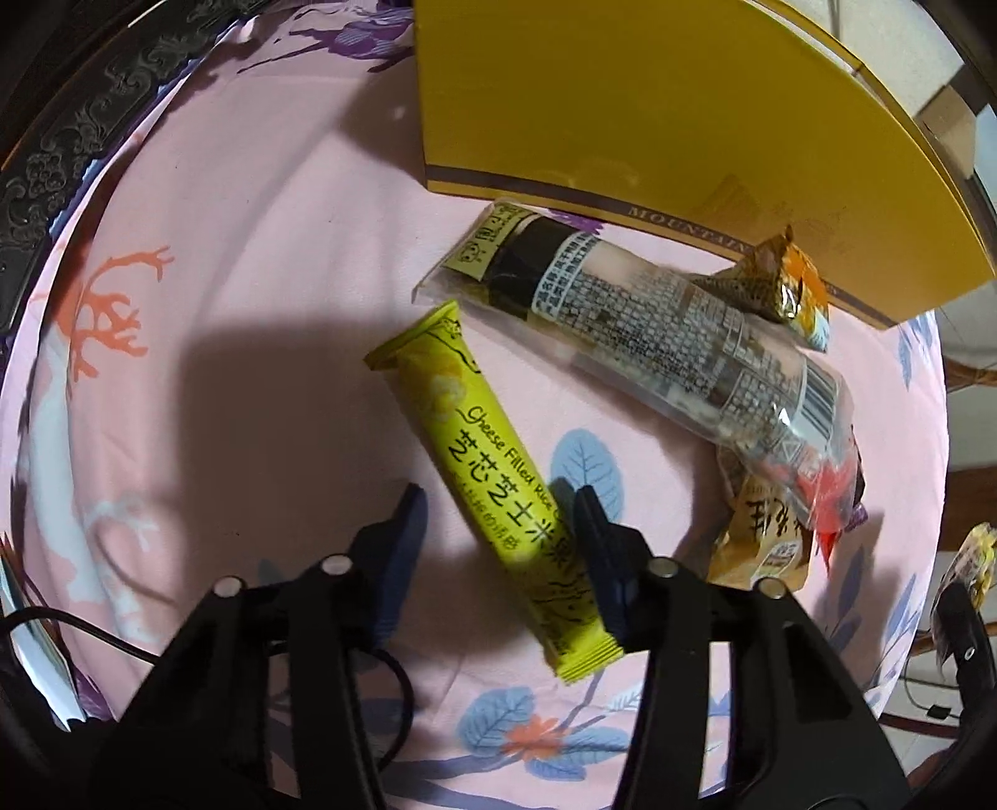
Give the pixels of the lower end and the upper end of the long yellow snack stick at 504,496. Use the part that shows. 600,668 and 413,318
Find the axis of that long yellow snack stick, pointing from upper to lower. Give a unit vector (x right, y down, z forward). [0.46, 0.88, -0.07]
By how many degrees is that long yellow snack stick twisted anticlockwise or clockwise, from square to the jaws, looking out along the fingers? Anticlockwise by 29 degrees
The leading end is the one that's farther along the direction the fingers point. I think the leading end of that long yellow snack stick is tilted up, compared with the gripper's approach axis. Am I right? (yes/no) Yes
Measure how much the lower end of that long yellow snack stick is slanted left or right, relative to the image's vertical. Right by 28 degrees
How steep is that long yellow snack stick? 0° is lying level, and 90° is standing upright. 3 degrees
